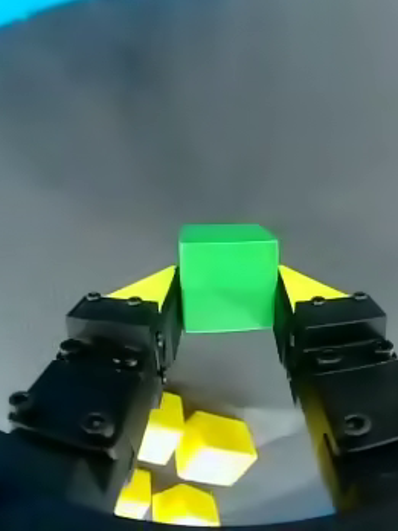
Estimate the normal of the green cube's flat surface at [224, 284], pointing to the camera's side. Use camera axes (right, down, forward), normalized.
(-0.01, 0.35, -0.94)
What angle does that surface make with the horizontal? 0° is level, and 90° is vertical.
6 degrees.
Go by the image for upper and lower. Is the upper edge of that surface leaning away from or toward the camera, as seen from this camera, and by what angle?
24 degrees toward the camera.
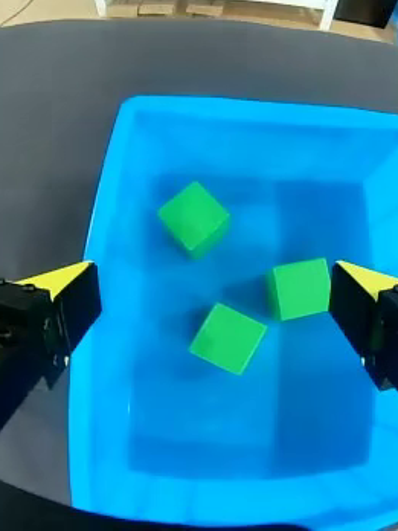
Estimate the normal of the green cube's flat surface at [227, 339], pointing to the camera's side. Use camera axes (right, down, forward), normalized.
(-0.05, -0.10, -0.99)
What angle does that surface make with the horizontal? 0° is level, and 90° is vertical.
6 degrees.
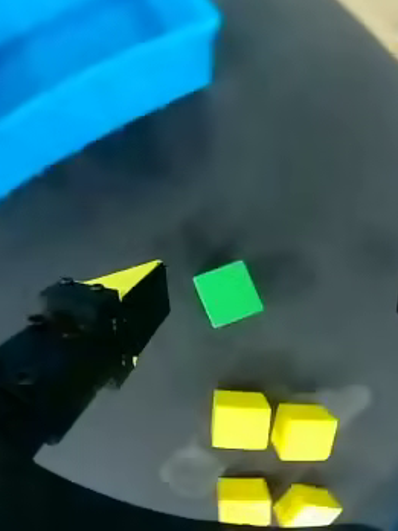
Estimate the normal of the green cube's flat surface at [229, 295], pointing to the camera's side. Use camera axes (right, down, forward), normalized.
(-0.04, -0.02, -1.00)
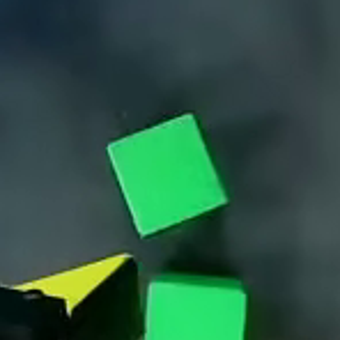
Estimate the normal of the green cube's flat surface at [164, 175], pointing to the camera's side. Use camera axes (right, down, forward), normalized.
(-0.10, -0.07, -0.99)
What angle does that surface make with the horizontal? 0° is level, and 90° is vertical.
2 degrees.
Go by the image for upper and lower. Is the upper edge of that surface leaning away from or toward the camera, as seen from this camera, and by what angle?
3 degrees away from the camera.
